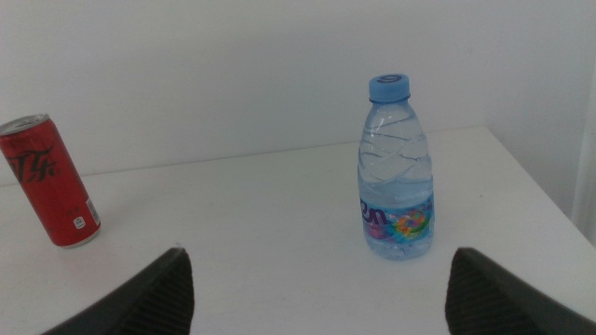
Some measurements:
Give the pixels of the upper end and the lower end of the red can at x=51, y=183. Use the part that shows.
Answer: x=18, y=118 and x=82, y=243
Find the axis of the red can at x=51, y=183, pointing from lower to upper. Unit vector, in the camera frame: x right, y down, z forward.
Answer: (-0.21, -0.89, -0.41)
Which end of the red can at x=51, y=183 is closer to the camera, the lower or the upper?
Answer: The upper end.
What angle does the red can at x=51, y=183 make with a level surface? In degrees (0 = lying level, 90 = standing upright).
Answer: 85 degrees.
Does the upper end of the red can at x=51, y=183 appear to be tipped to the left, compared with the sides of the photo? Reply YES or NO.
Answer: YES
